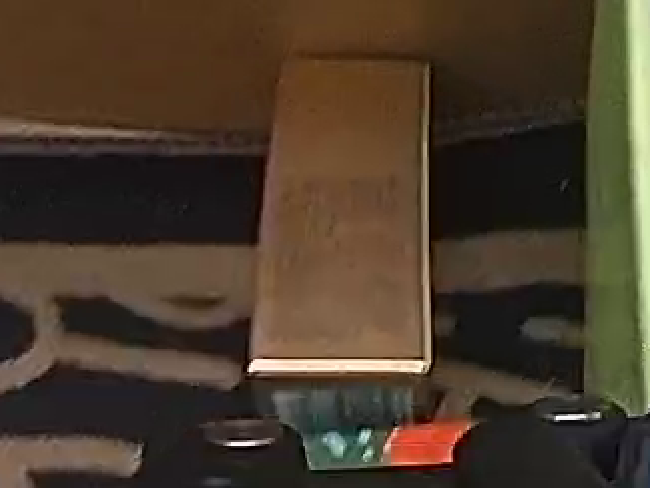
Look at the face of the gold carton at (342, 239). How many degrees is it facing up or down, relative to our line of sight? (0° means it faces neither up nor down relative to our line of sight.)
44 degrees up.

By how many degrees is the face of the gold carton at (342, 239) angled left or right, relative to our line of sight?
3 degrees left.

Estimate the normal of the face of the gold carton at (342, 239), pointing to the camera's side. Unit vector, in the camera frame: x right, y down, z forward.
x=-0.05, y=-0.69, z=-0.72

